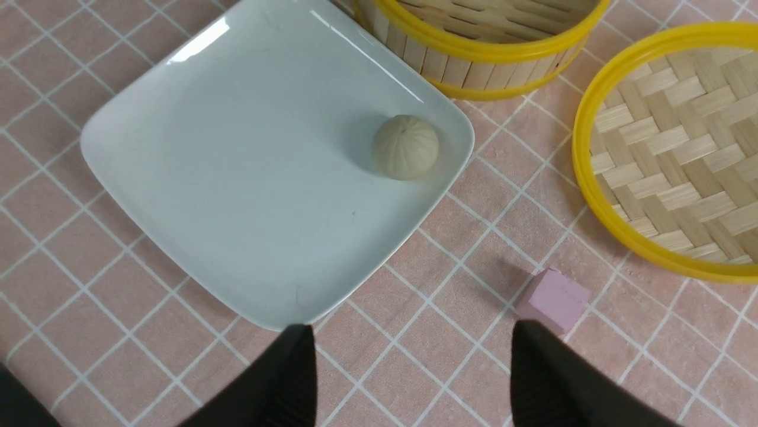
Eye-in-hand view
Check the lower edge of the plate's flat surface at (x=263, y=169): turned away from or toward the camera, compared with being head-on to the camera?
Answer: toward the camera
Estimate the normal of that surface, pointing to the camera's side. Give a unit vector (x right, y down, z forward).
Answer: x=0.07, y=-0.35, z=-0.94
